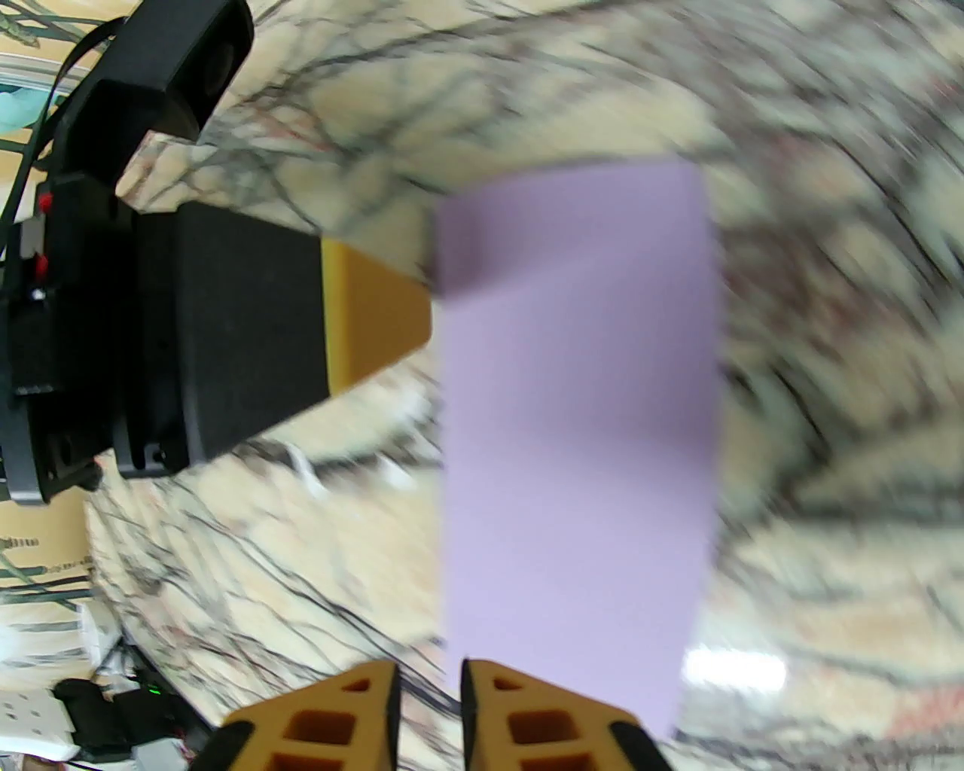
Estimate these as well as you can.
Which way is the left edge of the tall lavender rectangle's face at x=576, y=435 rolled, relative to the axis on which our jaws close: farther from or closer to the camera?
Farther
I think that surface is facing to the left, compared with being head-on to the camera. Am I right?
Yes
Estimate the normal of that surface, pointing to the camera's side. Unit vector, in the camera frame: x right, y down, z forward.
x=-0.52, y=-0.01, z=-0.85
